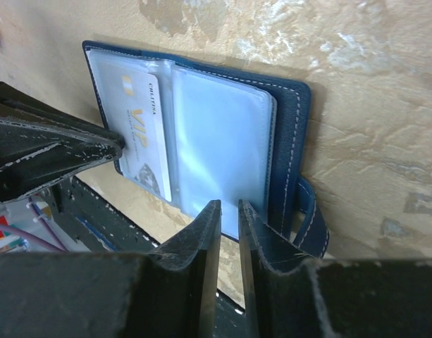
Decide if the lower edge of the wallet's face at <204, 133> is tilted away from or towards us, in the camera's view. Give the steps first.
Normal (right, down, forward): x=-0.62, y=0.41, z=-0.67
Result: away from us
